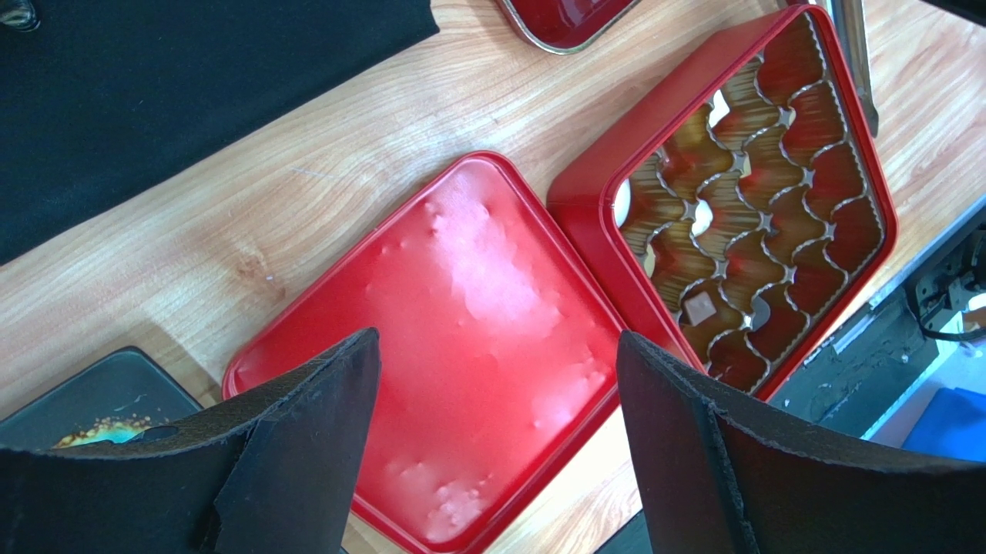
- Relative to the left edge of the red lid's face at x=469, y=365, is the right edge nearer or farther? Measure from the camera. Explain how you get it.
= Normal (right, down, forward): [0.39, 0.16, -0.91]
Result: Farther
